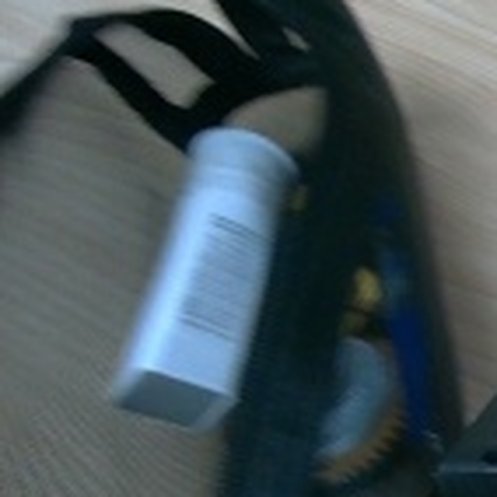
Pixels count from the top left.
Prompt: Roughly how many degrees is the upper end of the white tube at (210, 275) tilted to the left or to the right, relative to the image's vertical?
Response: Right by 18 degrees.

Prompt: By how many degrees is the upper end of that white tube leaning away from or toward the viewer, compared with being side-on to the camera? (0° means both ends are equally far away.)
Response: Away by 41 degrees.

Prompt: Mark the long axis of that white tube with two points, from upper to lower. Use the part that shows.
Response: (256, 134) and (162, 422)

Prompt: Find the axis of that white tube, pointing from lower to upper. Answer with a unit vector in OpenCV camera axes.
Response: x=0.20, y=-0.71, z=0.67

